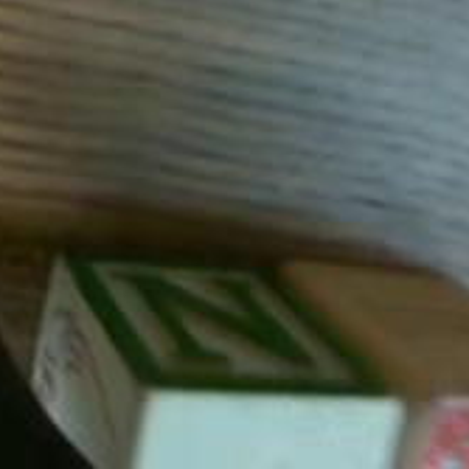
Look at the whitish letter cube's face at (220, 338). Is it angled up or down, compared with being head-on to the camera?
Up
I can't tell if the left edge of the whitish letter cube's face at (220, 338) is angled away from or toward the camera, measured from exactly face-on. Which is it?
Toward the camera
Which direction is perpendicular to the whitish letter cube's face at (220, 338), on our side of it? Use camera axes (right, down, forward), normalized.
[0.20, -0.90, -0.40]
